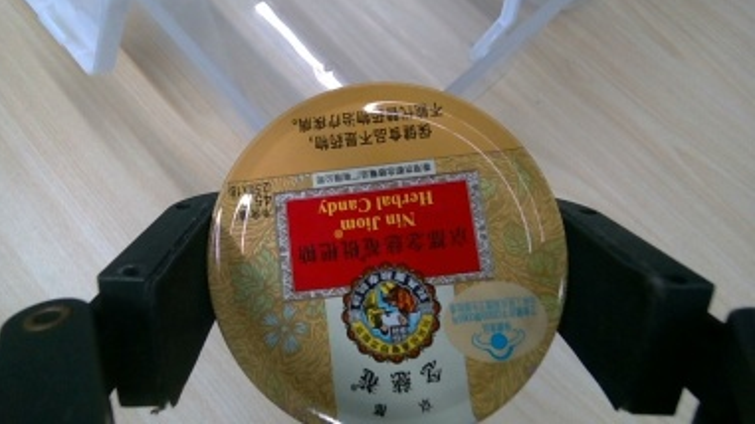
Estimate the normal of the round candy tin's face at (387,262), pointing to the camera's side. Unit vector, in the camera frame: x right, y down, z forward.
[0.06, -0.06, -1.00]
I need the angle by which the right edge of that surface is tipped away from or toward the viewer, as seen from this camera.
5 deg away from the viewer
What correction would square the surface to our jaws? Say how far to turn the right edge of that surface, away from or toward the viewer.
Turn it 2 deg away from the viewer
